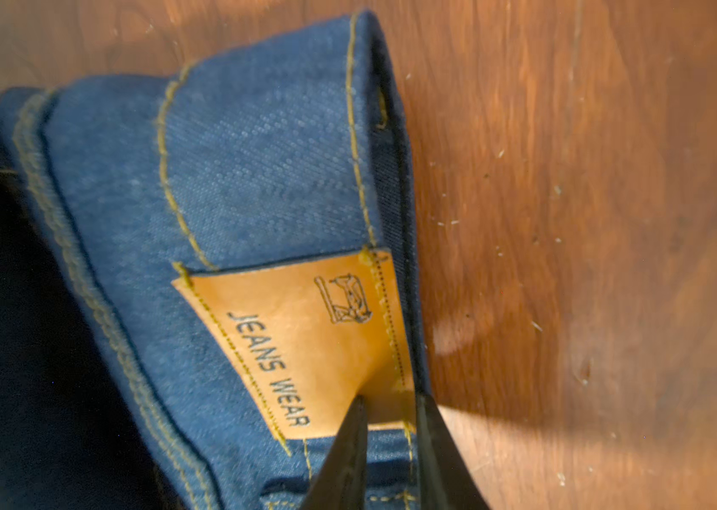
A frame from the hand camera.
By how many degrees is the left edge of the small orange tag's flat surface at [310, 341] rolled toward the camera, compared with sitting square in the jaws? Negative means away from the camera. -3
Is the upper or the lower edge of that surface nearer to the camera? Upper.
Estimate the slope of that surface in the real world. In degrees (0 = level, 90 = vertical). 18°.
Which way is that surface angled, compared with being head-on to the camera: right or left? Left.
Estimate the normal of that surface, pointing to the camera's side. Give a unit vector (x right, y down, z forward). (-0.15, 0.44, -0.89)
